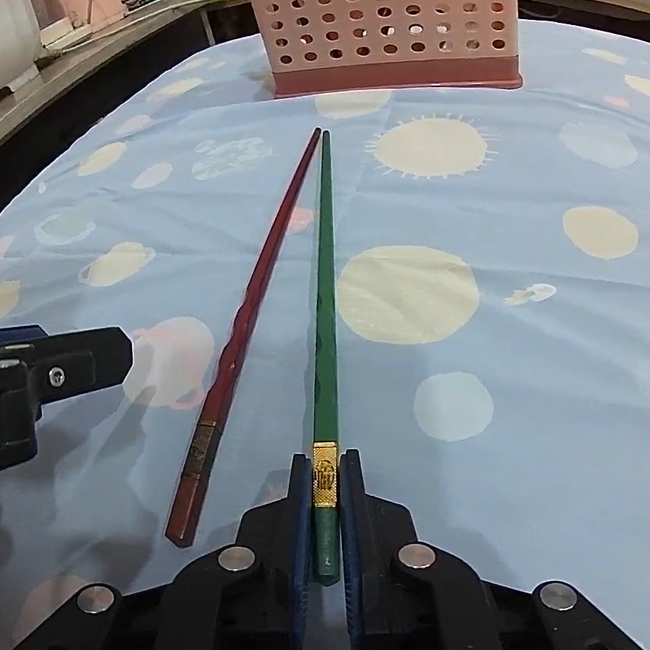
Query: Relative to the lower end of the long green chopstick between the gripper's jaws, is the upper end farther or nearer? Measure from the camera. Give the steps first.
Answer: Ends: upper (325,131); lower (326,584)
Axis, lower to upper (right, down, forward): x=0.00, y=-0.74, z=0.67
Result: farther
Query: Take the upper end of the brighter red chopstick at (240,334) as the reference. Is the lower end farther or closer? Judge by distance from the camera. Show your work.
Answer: Ends: lower (175,545); upper (318,128)
Axis, upper to lower (right, down, forward): x=-0.16, y=0.76, z=-0.62
Result: closer
